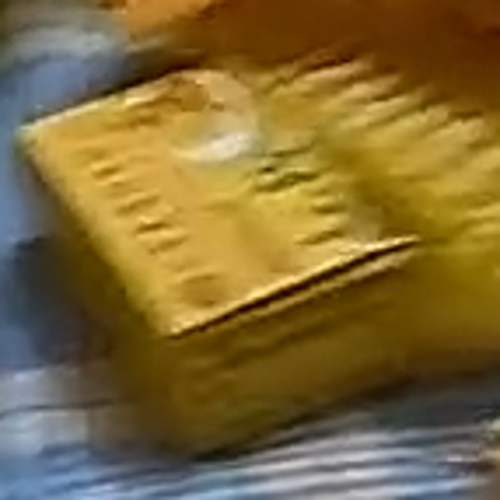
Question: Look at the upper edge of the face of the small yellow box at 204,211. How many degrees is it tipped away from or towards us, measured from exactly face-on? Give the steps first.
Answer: Normal (right, down, forward): x=-0.11, y=-0.77, z=-0.63
Result: Away by 52°.

